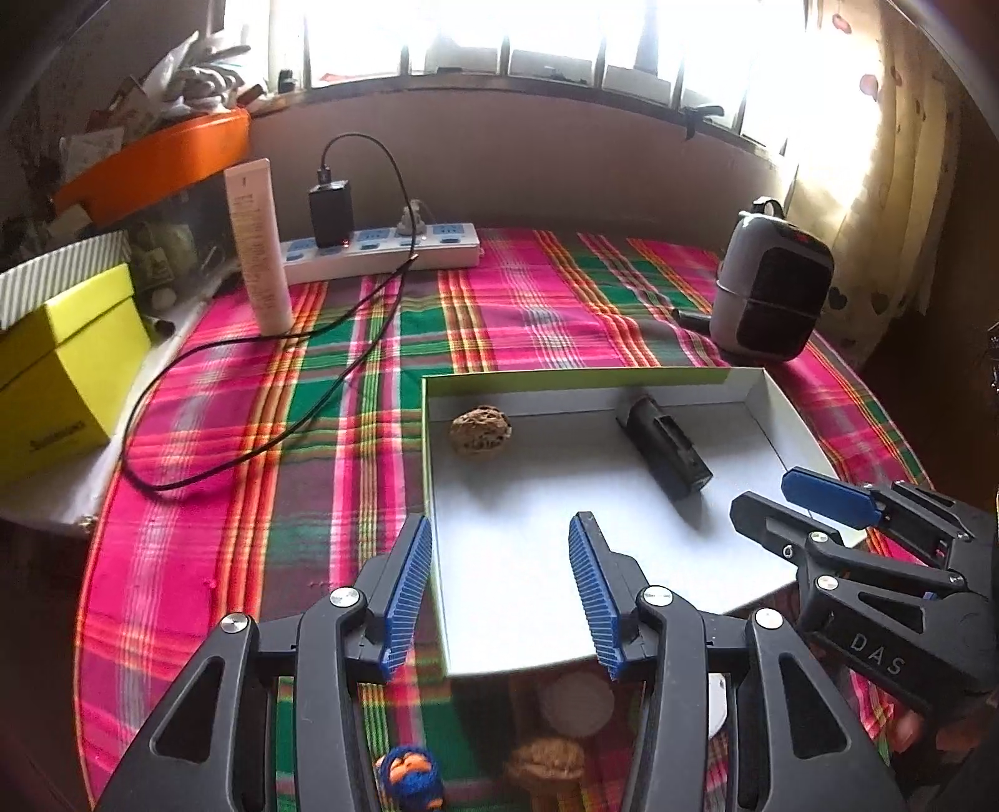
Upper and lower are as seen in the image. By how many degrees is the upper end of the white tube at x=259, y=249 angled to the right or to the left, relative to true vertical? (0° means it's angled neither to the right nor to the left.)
4° right.
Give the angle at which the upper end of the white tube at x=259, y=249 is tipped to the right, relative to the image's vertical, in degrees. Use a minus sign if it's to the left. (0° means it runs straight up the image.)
-9
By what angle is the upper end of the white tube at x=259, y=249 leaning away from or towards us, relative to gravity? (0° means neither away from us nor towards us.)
4° away.
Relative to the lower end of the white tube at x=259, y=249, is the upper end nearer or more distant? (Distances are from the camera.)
Nearer.
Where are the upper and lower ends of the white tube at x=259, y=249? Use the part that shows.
x=249, y=161 and x=276, y=335
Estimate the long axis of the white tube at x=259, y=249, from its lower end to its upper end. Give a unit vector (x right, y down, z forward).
[0.08, -0.77, -0.63]
